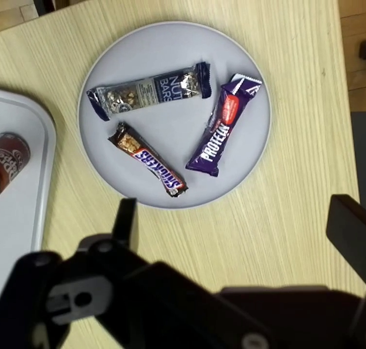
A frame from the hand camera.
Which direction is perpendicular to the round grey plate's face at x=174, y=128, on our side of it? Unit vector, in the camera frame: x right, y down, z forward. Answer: x=0.05, y=0.43, z=-0.90
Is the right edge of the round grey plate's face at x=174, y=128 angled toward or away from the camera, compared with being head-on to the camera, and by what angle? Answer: Away by 2°
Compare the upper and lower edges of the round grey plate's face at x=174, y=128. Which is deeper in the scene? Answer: Lower
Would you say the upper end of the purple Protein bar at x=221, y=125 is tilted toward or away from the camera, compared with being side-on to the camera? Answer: Toward
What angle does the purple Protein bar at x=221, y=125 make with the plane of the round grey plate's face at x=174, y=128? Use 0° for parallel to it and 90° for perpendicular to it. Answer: 1°
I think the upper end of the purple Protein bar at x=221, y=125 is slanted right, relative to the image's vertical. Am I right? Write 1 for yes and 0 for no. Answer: 1
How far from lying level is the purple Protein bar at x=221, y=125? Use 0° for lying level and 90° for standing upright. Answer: 1°
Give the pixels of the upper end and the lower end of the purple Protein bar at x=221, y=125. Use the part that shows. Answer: x=245, y=74 and x=197, y=174
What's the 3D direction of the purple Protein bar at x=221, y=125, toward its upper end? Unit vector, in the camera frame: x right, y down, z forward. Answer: x=0.38, y=-0.84, z=-0.39
